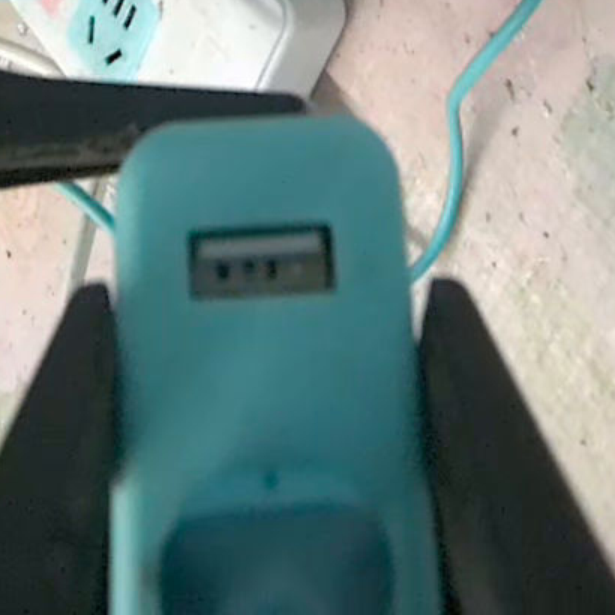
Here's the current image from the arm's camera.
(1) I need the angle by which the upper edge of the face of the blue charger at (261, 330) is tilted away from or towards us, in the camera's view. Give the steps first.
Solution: Normal (right, down, forward): x=0.05, y=0.08, z=-1.00
Result: towards us by 6 degrees
